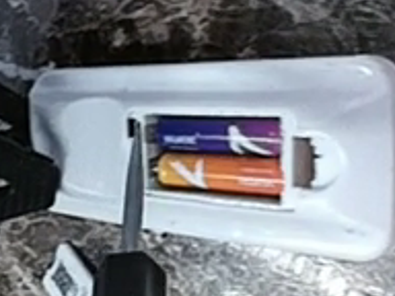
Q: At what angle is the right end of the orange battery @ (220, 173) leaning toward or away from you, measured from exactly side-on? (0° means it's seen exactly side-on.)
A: 37 deg toward
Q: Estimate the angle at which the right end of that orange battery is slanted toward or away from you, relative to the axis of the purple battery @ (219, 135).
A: 2 deg toward
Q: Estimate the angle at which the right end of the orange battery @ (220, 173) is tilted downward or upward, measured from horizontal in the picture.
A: 4 deg down
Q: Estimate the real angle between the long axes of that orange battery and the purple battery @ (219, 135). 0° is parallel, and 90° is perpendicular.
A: 2 deg
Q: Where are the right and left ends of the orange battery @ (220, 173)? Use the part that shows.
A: (283, 178) and (157, 168)
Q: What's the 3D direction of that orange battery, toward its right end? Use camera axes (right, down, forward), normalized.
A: x=0.78, y=0.04, z=-0.62
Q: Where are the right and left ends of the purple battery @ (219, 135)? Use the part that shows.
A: (281, 137) and (156, 132)
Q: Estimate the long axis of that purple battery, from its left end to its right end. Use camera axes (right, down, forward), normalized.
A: x=0.80, y=0.05, z=-0.59
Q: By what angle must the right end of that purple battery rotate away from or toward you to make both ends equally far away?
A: turn it 35 deg away from me
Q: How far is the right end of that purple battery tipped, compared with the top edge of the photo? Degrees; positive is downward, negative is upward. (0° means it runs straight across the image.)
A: 2
